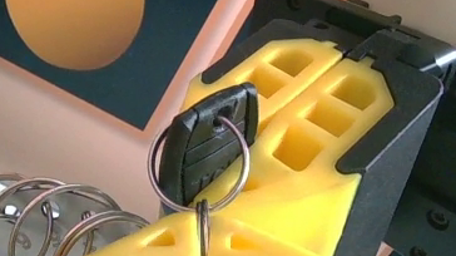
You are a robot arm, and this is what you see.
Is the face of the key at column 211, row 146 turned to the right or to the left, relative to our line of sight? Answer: To the right.
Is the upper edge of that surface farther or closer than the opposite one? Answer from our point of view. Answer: Closer.
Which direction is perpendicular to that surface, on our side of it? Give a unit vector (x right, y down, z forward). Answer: x=0.73, y=0.42, z=-0.54
